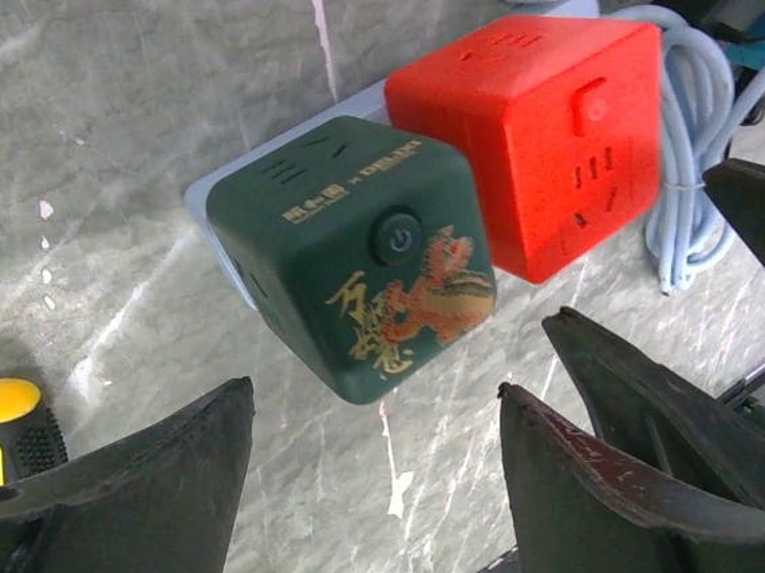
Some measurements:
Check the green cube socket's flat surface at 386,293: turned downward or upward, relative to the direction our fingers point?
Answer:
Up.
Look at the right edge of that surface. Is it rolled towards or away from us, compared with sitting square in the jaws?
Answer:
Away.
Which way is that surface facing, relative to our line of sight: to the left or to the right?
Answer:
Right.
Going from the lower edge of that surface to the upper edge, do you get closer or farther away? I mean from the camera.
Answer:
Closer.
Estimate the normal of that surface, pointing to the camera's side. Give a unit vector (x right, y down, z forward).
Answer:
x=0.53, y=0.35, z=-0.78
